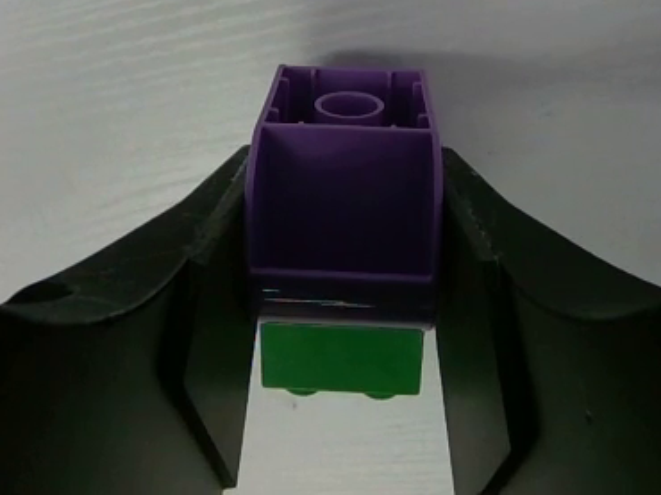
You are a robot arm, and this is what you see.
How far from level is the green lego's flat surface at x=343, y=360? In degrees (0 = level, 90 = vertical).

6°

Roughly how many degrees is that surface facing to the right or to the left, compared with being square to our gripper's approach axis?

left by 2°

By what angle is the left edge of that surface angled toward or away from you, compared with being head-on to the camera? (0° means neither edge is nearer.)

away by 3°

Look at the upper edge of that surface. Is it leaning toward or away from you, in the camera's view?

toward

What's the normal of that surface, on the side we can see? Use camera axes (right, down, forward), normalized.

x=-0.06, y=0.54, z=-0.84

